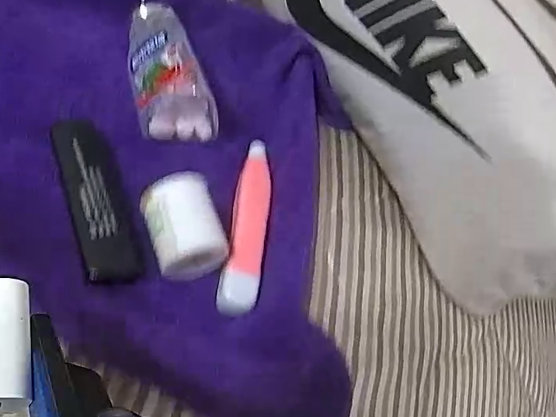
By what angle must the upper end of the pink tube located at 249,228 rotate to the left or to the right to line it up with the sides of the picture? Turn it 8 deg left
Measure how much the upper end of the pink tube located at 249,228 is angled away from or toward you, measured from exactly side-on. 38 deg away
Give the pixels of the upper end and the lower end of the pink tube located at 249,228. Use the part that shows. 258,140 and 234,316
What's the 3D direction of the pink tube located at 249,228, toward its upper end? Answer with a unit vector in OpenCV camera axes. (0.07, -0.77, 0.63)
